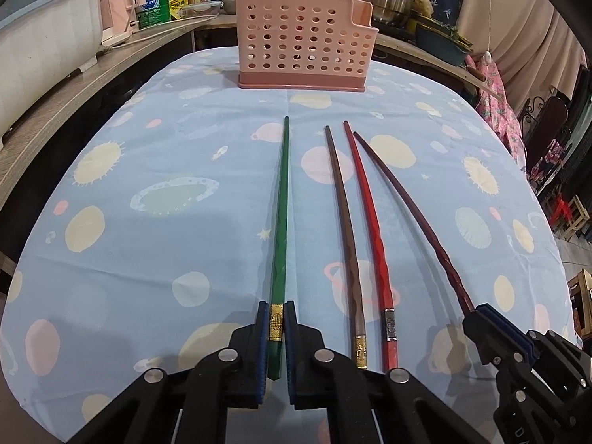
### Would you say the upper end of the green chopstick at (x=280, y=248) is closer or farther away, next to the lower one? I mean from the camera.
farther away

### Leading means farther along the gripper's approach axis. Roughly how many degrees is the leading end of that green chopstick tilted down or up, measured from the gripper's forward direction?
up by 42°

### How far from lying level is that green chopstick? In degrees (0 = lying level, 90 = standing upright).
3°

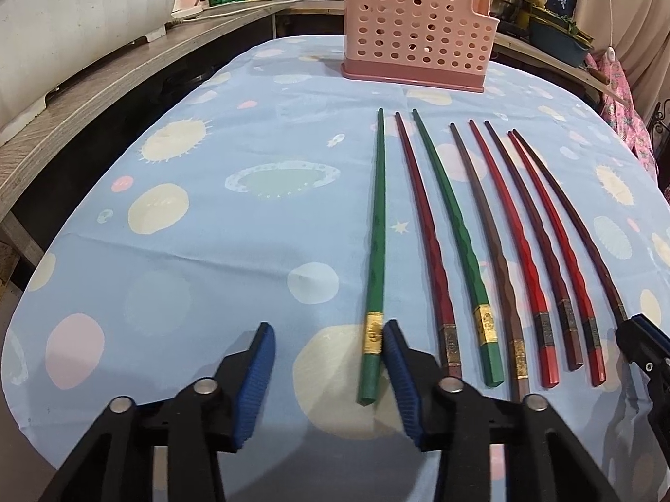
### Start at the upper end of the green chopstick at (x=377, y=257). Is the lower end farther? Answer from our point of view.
no

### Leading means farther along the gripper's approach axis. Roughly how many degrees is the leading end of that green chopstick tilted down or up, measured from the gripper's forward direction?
up by 38°

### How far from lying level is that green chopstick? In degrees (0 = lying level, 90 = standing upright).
0°

